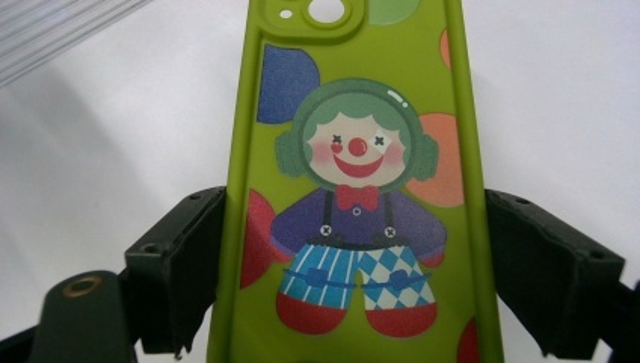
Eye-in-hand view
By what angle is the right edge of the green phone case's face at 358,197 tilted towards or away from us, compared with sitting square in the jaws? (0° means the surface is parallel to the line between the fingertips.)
Towards us by 2°
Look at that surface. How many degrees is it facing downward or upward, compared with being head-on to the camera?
Upward by 13°
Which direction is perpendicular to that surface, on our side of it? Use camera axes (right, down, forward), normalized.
[-0.02, -0.28, -0.96]
